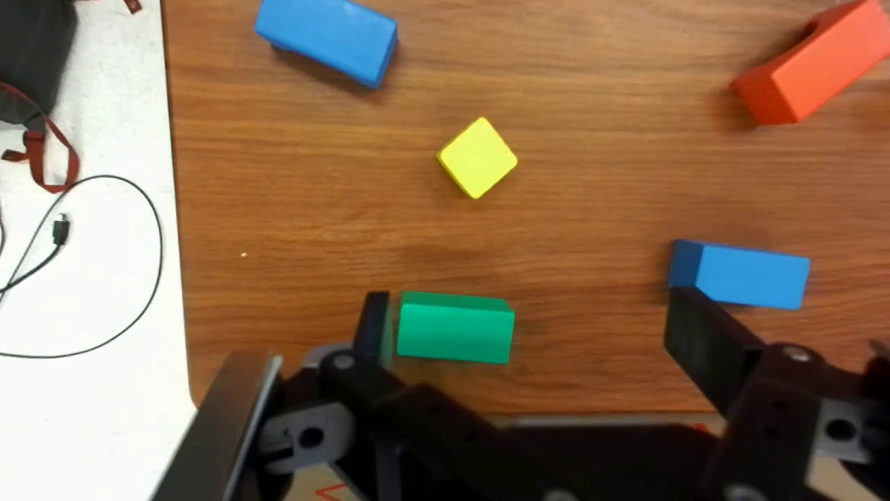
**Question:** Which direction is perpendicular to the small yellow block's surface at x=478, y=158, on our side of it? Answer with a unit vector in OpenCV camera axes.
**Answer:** (0.07, 0.18, -0.98)

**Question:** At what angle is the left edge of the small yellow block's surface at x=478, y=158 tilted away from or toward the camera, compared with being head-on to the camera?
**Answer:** toward by 8°

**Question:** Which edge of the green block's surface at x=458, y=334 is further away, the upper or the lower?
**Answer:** lower

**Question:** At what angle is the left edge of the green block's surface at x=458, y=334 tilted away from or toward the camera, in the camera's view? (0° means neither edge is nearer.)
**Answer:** toward by 6°

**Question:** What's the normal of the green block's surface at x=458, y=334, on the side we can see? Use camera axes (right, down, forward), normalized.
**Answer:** (0.07, 0.18, -0.98)

